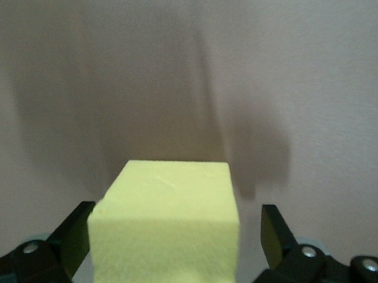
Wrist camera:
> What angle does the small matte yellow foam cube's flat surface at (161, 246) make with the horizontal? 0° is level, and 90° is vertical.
8 degrees.
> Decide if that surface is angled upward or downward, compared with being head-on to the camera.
Down.
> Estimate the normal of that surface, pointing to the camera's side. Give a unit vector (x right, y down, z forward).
x=-0.06, y=0.20, z=-0.98
